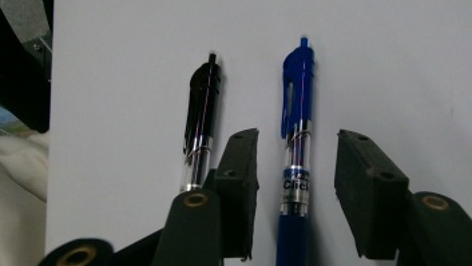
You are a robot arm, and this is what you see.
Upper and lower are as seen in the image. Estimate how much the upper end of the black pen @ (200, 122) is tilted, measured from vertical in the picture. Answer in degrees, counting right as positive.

7

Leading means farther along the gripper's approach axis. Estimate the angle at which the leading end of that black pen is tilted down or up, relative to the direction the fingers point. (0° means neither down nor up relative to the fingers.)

48° up

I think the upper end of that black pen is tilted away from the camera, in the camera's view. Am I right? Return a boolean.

True

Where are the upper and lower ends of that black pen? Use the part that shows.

(209, 53) and (192, 192)

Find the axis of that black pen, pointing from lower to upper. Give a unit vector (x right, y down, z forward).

(0.06, -0.91, 0.40)

